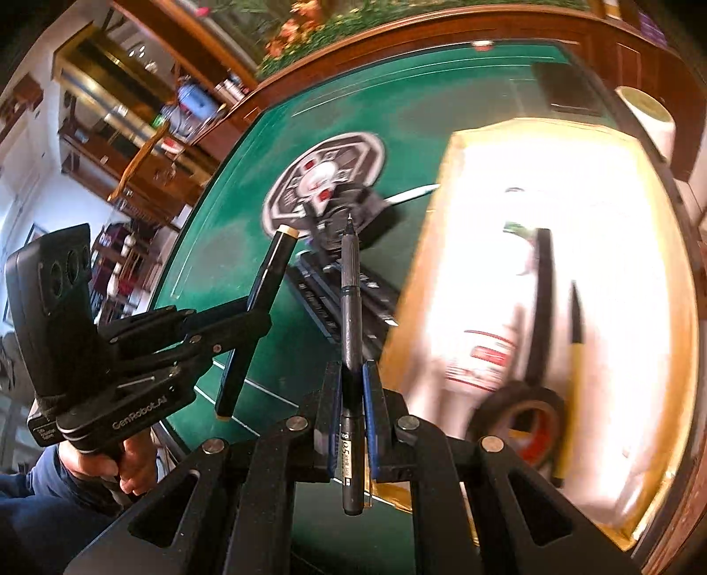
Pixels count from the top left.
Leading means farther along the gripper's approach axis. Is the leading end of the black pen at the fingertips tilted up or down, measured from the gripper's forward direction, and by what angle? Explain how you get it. Ends: upper (350, 215); lower (353, 515)
Axis, lower to upper (right, down, forward): [-0.01, -0.95, 0.30]
Fingers: [-0.01, -0.22, 0.98]
Result: Up by 60°.
